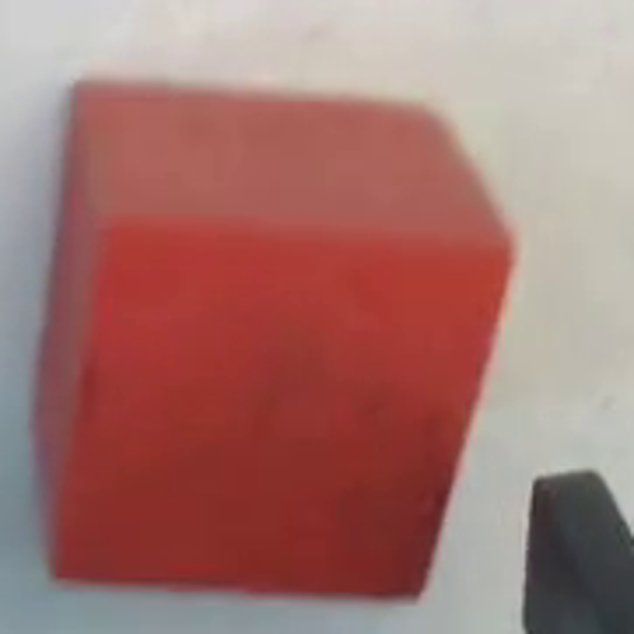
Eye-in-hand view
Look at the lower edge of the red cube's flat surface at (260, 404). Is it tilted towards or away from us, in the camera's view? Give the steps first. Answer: Normal (right, down, forward): x=0.14, y=0.41, z=-0.90
Result: away
